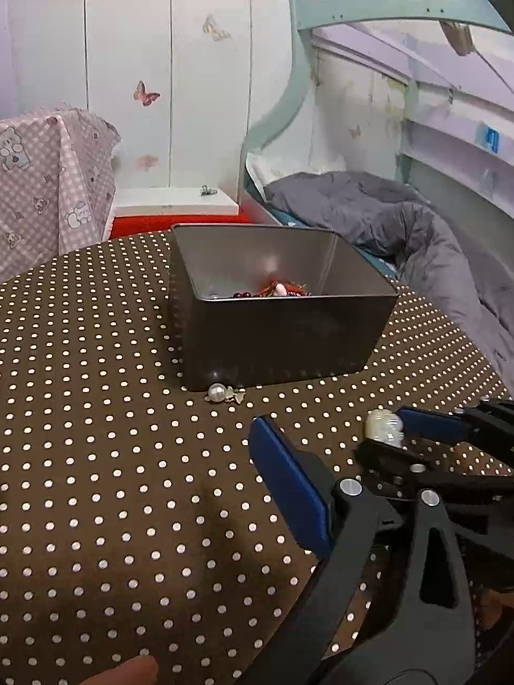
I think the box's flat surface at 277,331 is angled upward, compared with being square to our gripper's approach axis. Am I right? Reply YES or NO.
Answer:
NO
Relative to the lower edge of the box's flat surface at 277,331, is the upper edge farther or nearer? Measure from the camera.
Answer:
nearer
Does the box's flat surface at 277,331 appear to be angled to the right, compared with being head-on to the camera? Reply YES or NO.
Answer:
YES
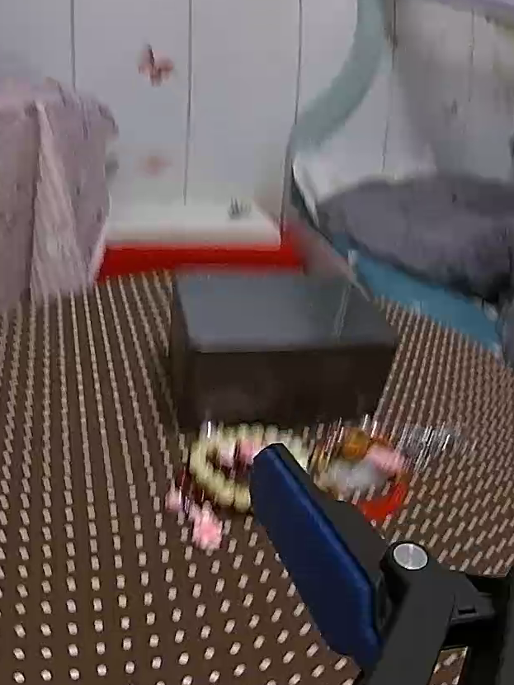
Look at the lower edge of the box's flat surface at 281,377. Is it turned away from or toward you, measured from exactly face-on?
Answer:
away
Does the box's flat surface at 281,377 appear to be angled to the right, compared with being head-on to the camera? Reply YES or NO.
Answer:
YES
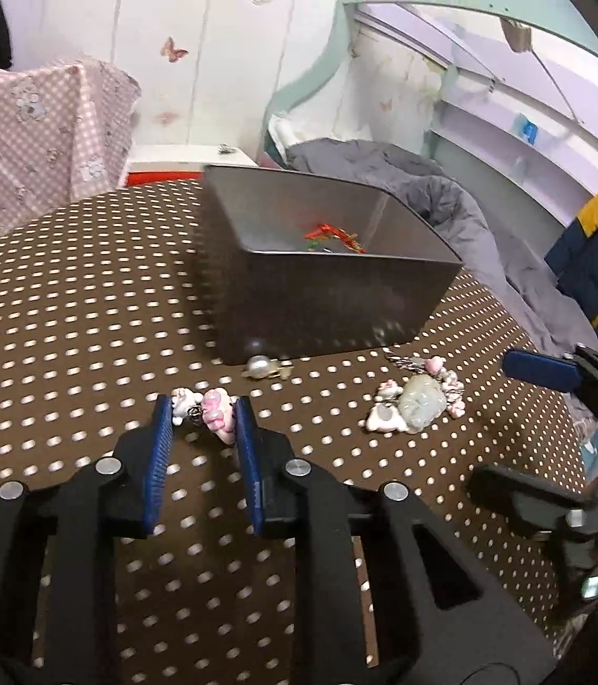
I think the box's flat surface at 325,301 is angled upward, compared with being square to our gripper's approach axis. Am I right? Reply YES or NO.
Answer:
NO
